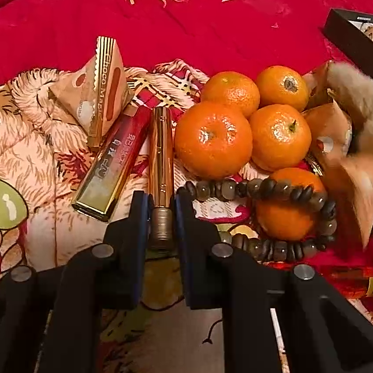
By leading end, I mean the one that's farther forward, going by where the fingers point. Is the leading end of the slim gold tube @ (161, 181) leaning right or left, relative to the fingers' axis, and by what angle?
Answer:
0 deg
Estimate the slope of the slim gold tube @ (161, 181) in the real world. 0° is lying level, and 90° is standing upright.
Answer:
2 deg
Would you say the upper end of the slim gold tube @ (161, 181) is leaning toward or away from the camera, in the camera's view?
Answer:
Away
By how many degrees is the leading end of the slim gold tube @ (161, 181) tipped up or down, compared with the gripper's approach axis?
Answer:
32 deg up
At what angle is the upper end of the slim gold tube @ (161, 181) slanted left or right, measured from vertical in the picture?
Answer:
0 deg
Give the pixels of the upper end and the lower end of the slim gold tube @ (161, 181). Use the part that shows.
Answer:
(160, 106) and (161, 255)
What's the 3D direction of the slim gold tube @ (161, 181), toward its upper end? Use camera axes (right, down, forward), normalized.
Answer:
[-0.06, -0.86, 0.50]
